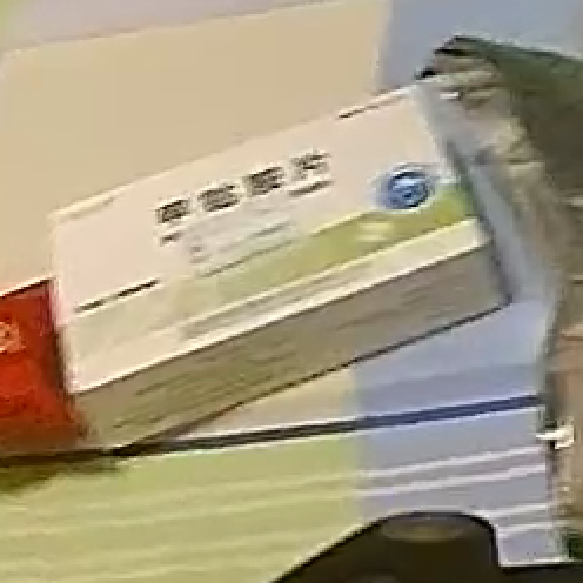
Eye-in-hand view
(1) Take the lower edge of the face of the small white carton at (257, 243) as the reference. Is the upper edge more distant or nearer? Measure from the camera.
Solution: More distant.
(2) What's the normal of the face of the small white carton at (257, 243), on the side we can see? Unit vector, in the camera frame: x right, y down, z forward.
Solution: (-0.26, -0.66, -0.71)
